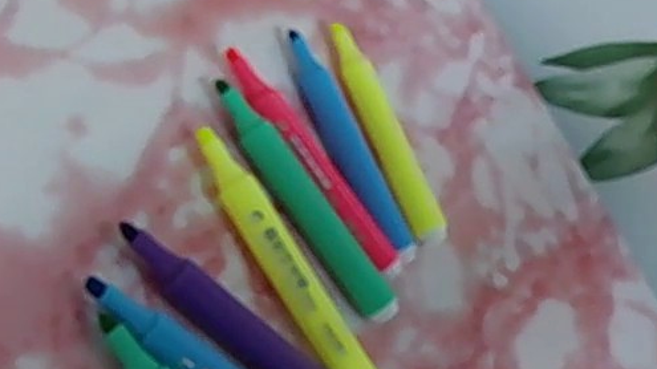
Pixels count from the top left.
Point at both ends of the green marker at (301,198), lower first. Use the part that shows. (388,318) and (218,80)
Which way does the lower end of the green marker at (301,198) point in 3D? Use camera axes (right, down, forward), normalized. (0.58, 0.81, 0.05)
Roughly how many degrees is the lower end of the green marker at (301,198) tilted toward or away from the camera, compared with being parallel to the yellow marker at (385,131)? Away by 15°.
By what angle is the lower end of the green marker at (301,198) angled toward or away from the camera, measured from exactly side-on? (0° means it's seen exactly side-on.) Away by 2°.
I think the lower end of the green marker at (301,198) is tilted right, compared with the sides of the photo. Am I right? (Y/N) Y
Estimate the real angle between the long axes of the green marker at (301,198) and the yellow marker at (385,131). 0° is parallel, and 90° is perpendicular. 18°.
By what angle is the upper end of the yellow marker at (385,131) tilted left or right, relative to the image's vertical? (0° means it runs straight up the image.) Left by 25°.
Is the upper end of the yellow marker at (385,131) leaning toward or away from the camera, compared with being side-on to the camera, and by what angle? Away by 14°.
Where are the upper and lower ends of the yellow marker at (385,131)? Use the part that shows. (335,23) and (436,240)
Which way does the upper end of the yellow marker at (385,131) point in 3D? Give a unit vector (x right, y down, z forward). (-0.41, -0.89, 0.21)
